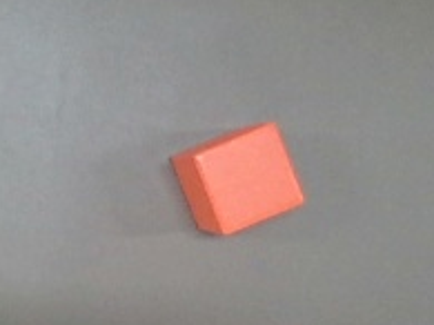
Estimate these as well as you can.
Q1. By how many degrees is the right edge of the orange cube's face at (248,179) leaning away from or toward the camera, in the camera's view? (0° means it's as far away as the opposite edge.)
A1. 19 degrees away from the camera

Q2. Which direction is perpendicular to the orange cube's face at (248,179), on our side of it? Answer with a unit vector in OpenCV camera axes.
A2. [0.30, 0.01, -0.96]

